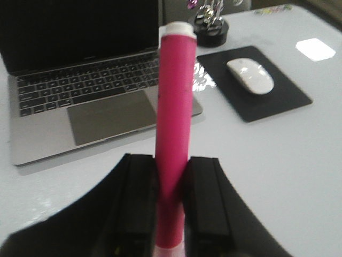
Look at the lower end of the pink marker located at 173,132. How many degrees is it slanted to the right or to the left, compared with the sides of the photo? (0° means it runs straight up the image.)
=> to the left by 3 deg
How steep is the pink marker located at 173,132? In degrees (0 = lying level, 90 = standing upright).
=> 55 deg
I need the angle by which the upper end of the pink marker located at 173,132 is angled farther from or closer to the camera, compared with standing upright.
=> farther from the camera by 35 deg
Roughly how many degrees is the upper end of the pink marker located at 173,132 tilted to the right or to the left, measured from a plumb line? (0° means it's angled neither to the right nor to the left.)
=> to the left by 9 deg
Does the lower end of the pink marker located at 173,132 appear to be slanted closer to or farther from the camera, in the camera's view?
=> farther from the camera
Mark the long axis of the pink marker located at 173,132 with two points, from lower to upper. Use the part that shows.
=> 167,248 and 179,22
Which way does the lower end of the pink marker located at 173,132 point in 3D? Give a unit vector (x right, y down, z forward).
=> (-0.05, 0.97, 0.25)
